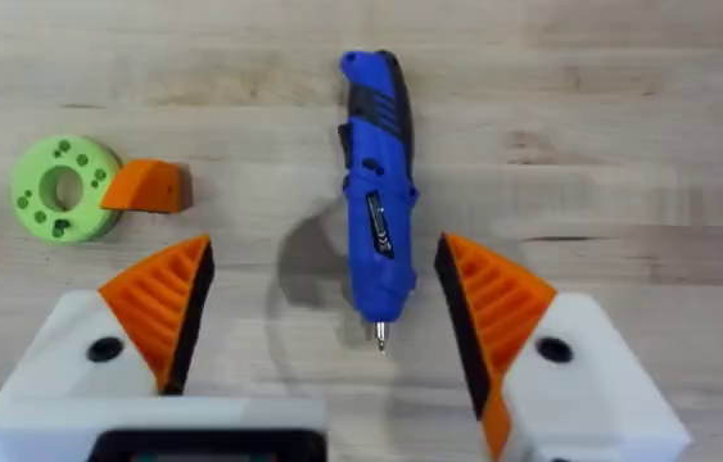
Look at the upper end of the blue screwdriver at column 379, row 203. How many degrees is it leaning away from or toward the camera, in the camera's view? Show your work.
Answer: Ends: upper column 378, row 49; lower column 380, row 352
Axis, lower to upper (right, down, forward): (-0.01, -1.00, 0.04)
Result: Away by 6°
